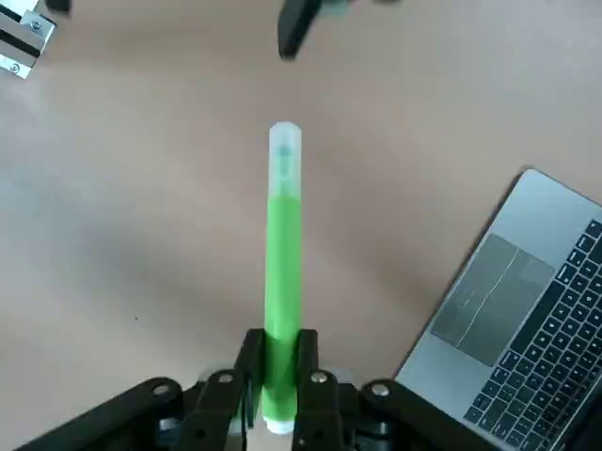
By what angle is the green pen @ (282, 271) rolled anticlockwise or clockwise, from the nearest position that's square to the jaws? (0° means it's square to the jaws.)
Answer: 1° clockwise
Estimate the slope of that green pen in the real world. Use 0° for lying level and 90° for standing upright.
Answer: 9°
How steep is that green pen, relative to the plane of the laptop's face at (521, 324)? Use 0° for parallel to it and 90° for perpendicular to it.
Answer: 9°
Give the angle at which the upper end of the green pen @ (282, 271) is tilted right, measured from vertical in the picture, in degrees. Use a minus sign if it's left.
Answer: 2
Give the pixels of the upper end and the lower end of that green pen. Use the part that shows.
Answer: (287, 122) and (278, 433)
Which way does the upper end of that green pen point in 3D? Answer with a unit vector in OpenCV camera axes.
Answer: (0.02, -0.99, 0.10)
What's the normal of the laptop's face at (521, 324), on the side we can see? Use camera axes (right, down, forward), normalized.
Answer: (-0.08, 0.06, -0.99)
